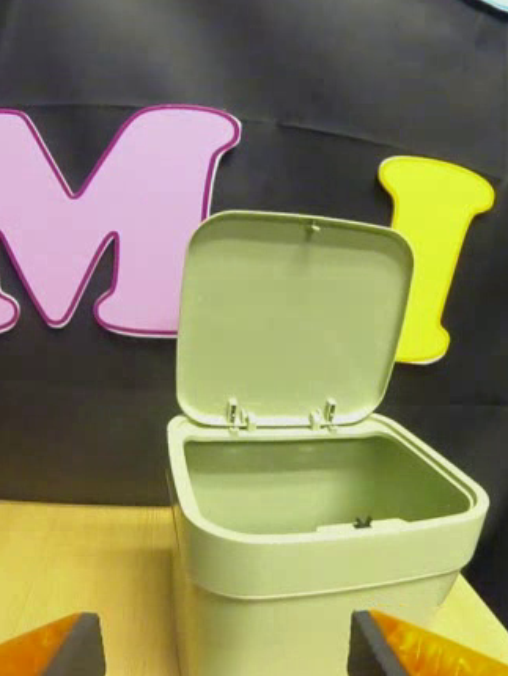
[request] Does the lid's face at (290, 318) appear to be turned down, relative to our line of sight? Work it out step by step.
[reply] Normal (right, down, forward): (0.23, 0.32, -0.92)
Result: yes
